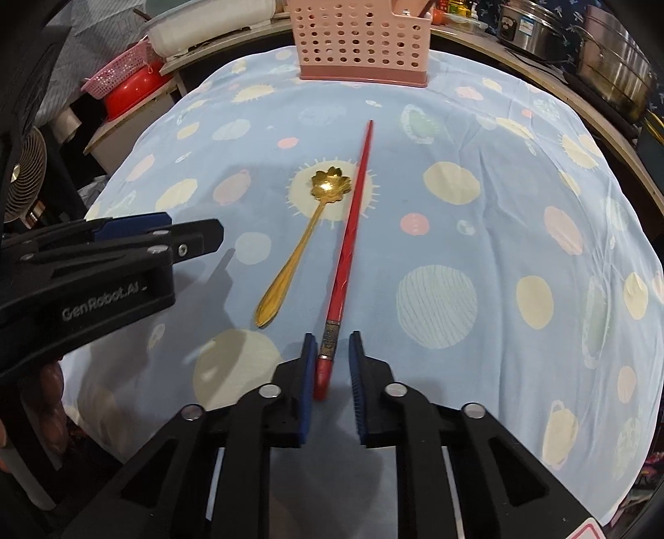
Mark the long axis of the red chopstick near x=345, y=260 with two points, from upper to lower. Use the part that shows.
x=371, y=120 and x=317, y=400

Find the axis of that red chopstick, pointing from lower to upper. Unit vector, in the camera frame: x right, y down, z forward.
(0.19, -0.86, 0.48)

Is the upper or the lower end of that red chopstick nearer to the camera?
lower

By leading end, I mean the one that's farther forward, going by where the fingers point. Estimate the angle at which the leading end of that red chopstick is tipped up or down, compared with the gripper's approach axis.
up by 48°

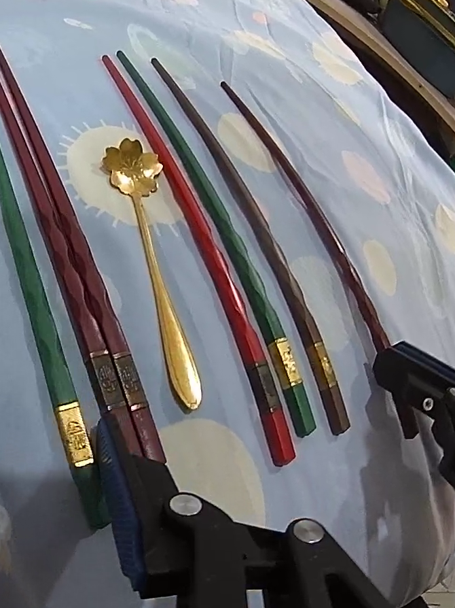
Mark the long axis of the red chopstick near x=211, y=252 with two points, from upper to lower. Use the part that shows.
x=103, y=55 and x=285, y=464

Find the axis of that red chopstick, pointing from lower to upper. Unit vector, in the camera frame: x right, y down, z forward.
(-0.36, -0.88, 0.30)

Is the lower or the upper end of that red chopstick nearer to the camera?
lower

